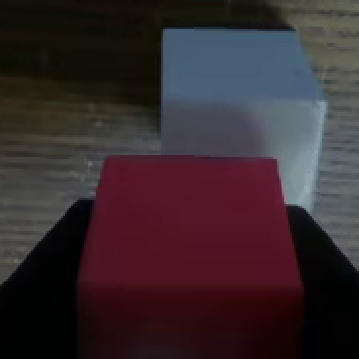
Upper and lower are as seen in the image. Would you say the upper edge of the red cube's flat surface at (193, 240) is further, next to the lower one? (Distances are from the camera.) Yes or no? Yes
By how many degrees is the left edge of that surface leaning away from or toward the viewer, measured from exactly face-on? Toward by 3 degrees
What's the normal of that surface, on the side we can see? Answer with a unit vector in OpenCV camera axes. (0.03, -0.78, -0.62)
